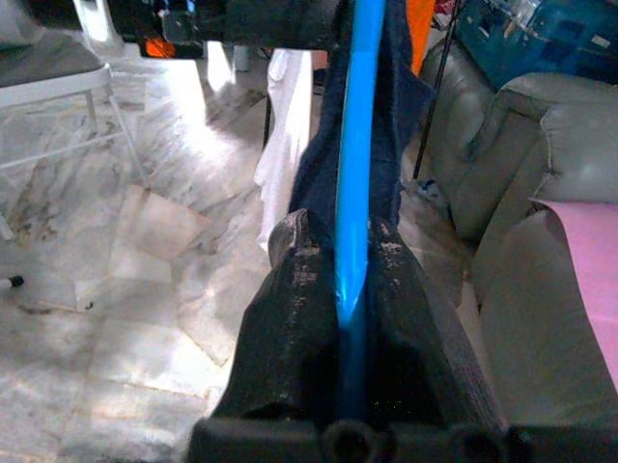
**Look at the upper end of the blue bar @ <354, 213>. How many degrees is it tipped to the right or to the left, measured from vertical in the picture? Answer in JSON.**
{"direction": "right", "degrees": 2}

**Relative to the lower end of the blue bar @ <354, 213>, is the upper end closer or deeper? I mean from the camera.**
Deeper.

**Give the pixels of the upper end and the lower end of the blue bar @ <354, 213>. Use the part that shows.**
<361, 0> and <346, 418>

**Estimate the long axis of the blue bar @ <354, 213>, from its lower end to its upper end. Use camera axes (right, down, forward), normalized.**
(0.08, -0.93, 0.37)

